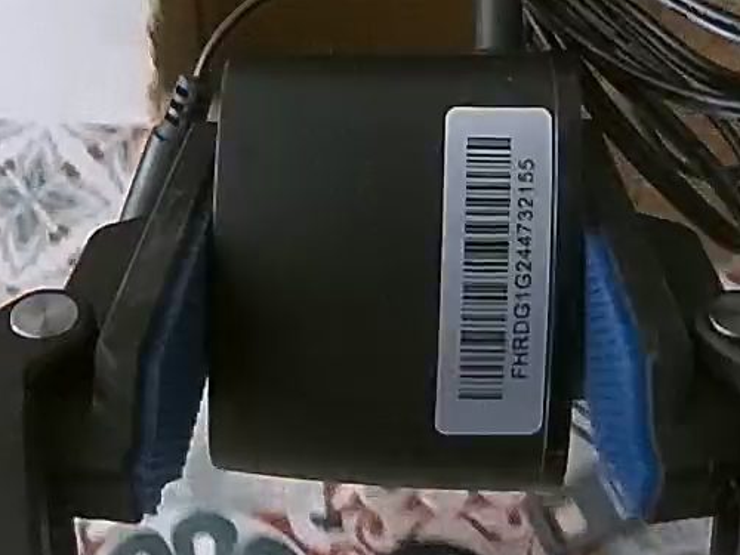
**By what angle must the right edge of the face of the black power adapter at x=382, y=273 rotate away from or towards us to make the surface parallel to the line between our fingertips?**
turn it 8 degrees away from us

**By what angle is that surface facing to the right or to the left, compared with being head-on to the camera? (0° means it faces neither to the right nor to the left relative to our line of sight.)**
7 degrees left

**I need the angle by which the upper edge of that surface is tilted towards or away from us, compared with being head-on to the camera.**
5 degrees towards

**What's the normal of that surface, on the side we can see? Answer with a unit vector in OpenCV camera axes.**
[-0.14, 0.09, -0.99]

